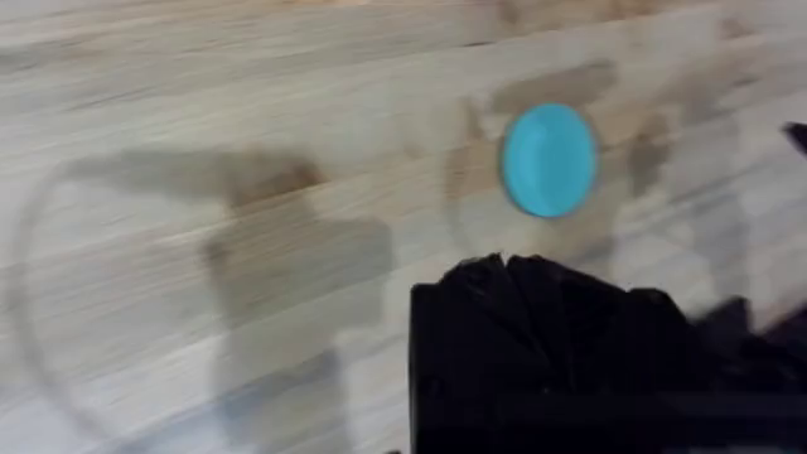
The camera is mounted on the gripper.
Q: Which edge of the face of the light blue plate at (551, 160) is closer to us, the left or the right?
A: left
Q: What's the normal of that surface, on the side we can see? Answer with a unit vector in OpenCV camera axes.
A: x=0.39, y=0.04, z=-0.92
